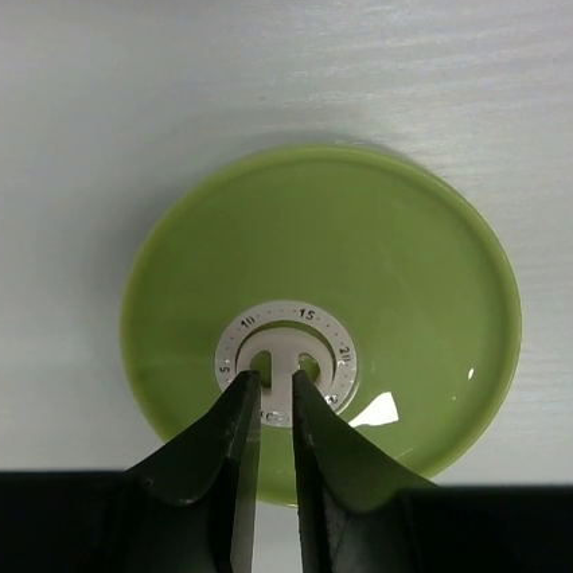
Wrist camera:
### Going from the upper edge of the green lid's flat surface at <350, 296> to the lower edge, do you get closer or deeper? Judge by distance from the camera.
deeper

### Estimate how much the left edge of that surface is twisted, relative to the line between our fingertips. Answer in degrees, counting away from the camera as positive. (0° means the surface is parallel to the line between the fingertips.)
-2

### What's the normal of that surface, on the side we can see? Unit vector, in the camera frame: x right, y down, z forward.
(0.05, 0.30, -0.95)

